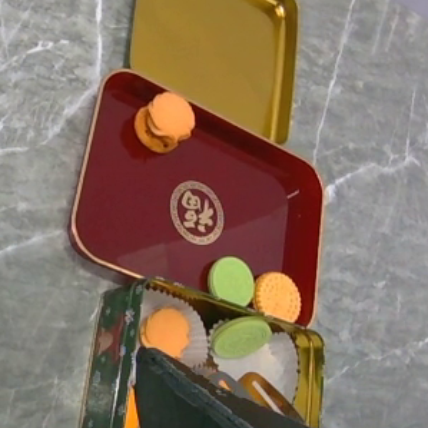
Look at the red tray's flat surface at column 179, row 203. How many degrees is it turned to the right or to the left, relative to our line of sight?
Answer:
40° right
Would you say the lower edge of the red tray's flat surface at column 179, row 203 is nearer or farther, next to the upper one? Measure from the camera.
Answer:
nearer
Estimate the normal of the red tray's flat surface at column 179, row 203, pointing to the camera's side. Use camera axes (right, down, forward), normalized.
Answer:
[0.66, -0.27, -0.70]
